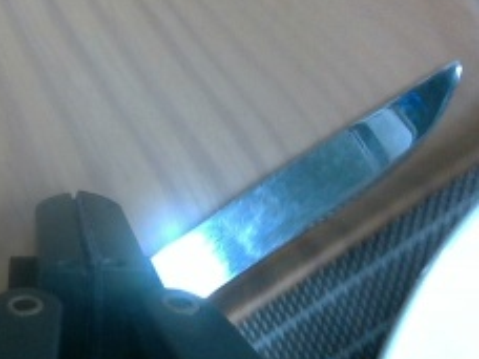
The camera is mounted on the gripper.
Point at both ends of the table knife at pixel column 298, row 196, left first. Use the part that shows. column 168, row 286 and column 472, row 75
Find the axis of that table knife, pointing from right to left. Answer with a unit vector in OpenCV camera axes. [-0.74, 0.55, -0.38]
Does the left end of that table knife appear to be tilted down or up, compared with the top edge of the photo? down
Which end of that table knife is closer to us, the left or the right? left
